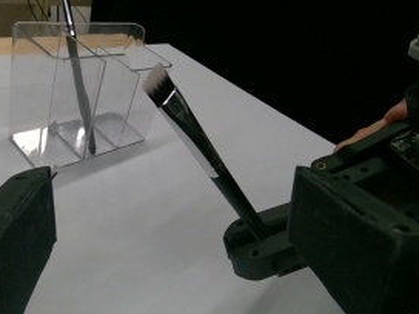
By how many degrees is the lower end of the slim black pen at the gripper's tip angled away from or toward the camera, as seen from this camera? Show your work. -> Ends: lower (264, 238); upper (148, 71)
Axis, upper to lower (right, down, forward): x=0.39, y=0.58, z=0.71
Result: away by 49°
